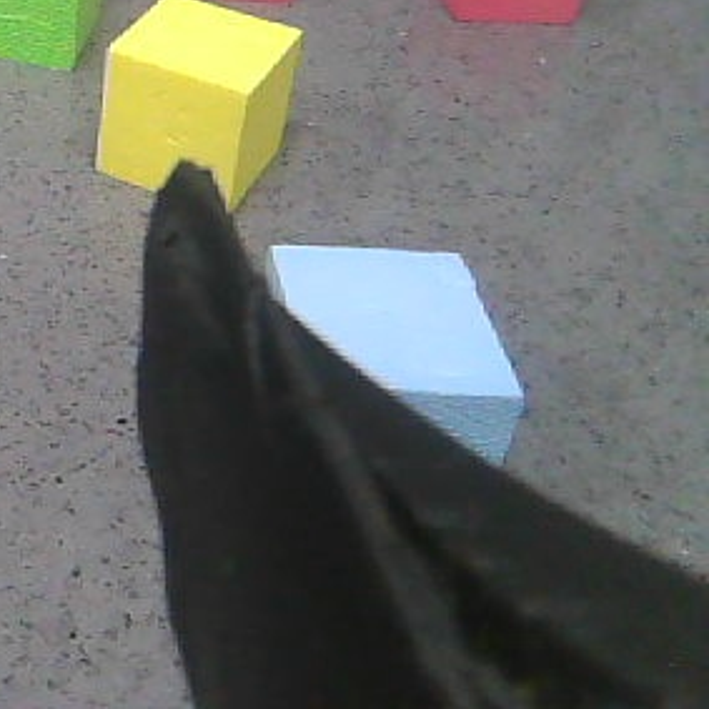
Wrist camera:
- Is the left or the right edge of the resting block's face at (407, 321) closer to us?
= the left edge
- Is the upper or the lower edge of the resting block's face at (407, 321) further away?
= the upper edge
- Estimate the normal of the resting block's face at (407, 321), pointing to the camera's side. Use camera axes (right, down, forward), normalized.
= x=0.21, y=-0.71, z=-0.68
